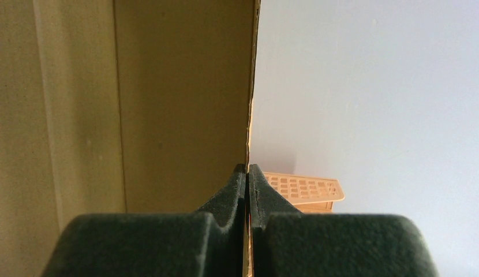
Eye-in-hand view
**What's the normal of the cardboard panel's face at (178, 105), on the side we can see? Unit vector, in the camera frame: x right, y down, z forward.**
x=-0.09, y=0.23, z=-0.97

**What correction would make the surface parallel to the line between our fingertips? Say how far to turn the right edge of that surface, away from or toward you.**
Turn it 3 degrees away from me

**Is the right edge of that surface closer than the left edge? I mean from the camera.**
Yes

